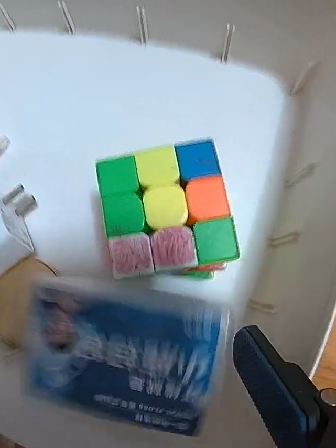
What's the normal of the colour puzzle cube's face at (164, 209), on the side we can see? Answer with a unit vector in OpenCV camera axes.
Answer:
x=-0.04, y=-0.18, z=-0.98
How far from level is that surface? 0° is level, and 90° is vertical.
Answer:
2 degrees
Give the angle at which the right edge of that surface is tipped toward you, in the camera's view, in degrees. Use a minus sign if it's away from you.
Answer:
3
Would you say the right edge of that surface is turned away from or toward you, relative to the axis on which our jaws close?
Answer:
toward
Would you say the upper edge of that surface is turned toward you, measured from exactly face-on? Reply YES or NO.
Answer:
NO
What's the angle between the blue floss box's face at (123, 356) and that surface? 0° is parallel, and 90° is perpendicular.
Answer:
9 degrees
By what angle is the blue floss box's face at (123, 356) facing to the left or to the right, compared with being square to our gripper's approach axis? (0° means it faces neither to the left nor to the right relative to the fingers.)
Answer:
3 degrees left
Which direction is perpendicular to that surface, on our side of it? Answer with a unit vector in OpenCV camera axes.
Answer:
x=0.12, y=-0.16, z=-0.98
